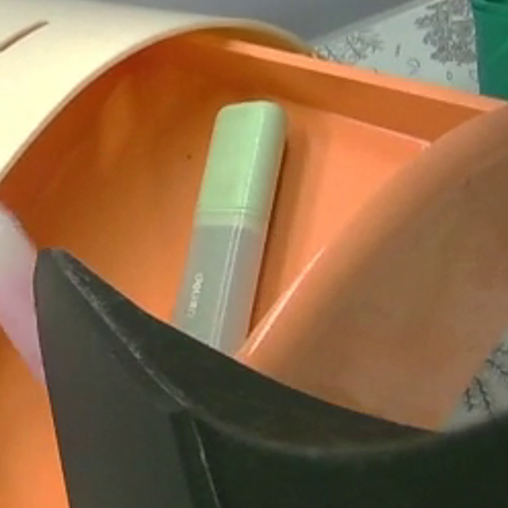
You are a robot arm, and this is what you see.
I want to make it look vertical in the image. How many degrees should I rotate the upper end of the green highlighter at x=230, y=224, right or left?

turn it 10° left

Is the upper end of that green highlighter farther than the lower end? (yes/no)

yes

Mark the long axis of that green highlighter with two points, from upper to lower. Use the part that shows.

x=253, y=99 and x=207, y=348

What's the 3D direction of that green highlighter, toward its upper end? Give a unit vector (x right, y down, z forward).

[0.16, -0.92, 0.36]

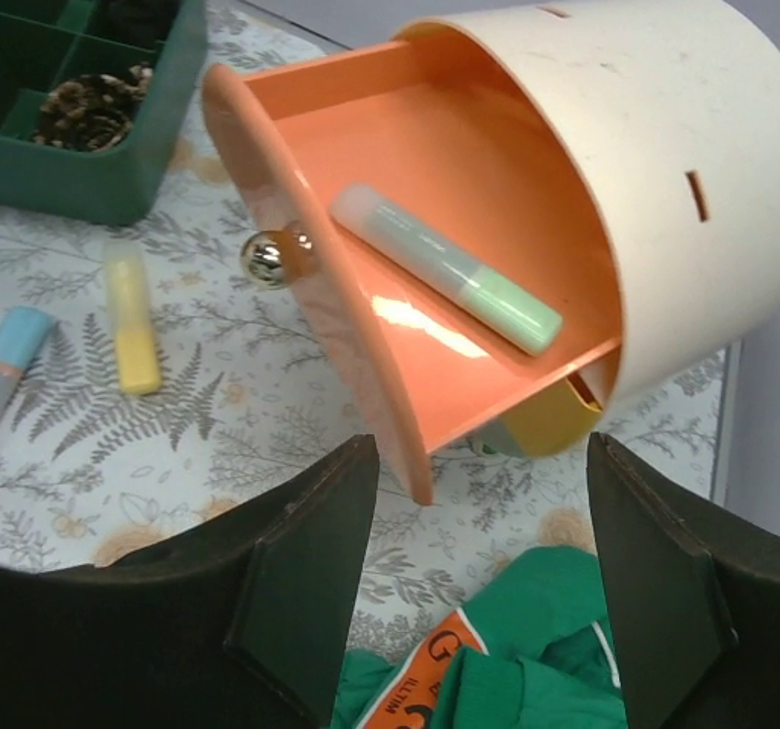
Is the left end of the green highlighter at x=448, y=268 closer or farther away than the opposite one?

farther away

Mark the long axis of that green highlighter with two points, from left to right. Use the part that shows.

x=336, y=195 and x=554, y=338

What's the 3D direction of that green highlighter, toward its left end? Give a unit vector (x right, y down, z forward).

[-0.81, -0.55, 0.19]

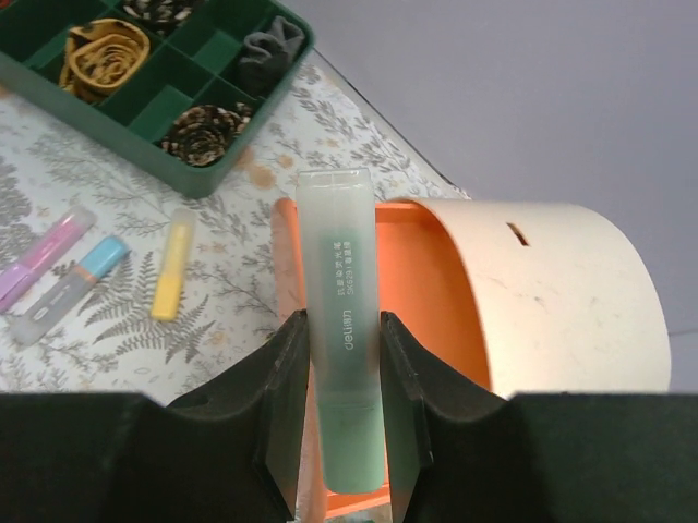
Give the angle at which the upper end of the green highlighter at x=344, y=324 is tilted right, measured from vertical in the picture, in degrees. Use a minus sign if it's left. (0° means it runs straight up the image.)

-4

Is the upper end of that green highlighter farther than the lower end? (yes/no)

no

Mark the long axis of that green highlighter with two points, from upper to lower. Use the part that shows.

x=332, y=169 and x=356, y=493

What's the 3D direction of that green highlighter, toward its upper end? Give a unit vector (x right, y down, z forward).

[-0.07, -0.98, -0.17]

